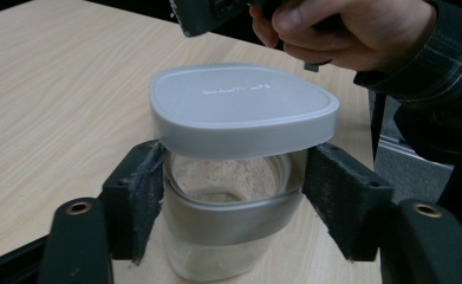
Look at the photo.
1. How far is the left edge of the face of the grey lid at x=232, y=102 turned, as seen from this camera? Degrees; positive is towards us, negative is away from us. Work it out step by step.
Normal (right, down, forward): [0.05, -0.83, -0.56]
Result: 6
